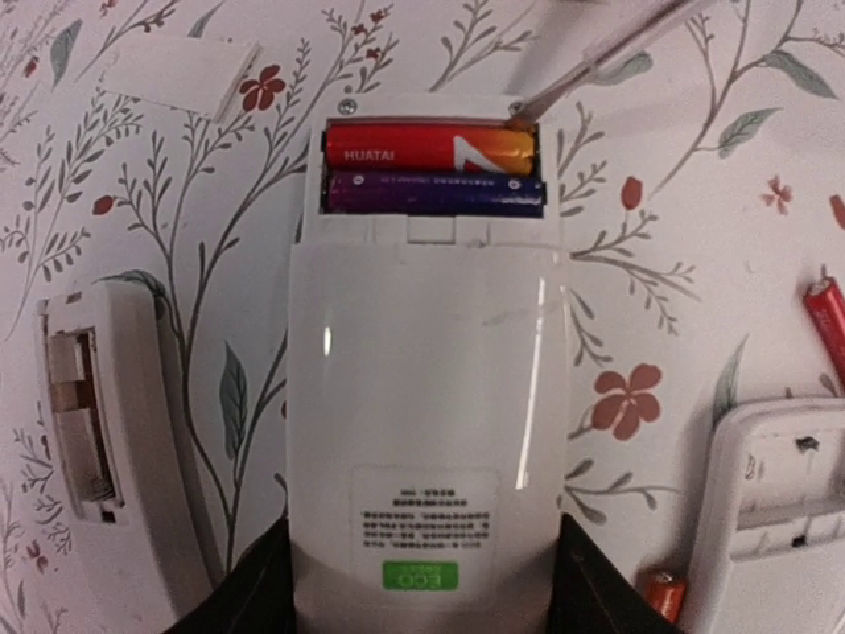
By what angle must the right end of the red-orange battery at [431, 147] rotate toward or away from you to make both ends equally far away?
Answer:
0°
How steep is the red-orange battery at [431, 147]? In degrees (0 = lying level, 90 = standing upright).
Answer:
6°
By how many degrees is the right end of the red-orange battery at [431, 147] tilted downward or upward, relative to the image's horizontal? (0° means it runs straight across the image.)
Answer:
2° down
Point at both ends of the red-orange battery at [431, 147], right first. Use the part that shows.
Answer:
[535, 153] and [326, 147]
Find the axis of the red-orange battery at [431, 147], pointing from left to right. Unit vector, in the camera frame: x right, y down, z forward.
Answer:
(1.00, 0.03, -0.01)
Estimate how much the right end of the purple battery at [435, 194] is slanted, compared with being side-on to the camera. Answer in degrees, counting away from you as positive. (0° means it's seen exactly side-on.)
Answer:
0
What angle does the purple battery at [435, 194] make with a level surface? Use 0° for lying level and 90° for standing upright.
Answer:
5°
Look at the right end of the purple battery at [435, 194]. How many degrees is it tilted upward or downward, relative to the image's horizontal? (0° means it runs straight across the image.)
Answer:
2° down
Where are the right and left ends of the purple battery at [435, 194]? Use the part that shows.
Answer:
[543, 201] and [328, 192]
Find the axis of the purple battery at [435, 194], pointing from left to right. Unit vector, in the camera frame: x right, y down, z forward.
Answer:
(1.00, 0.04, -0.03)
